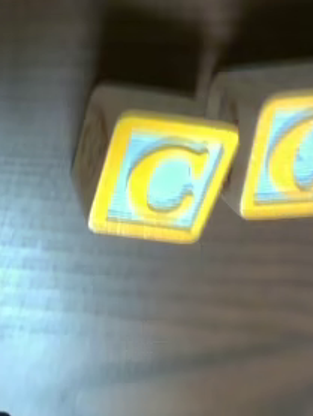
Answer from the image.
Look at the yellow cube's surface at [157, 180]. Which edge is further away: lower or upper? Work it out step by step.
Normal (right, down, forward): (0.26, 0.45, -0.85)
Result: Lower
